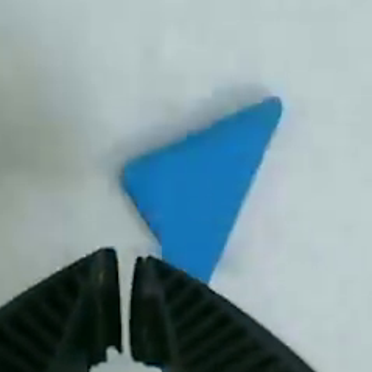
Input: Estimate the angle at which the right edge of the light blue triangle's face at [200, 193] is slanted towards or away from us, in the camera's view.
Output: 0 degrees
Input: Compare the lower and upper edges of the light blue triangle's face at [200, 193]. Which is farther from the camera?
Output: lower
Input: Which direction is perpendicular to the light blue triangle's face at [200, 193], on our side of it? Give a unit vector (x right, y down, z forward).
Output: x=-0.02, y=0.48, z=-0.88
